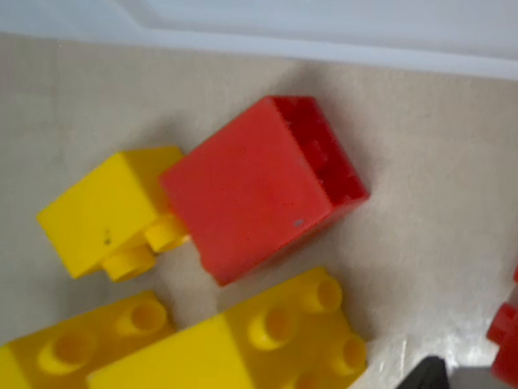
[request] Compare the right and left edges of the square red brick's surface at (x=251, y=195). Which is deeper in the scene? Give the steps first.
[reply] Normal (right, down, forward): x=-0.68, y=0.16, z=-0.72
Result: left
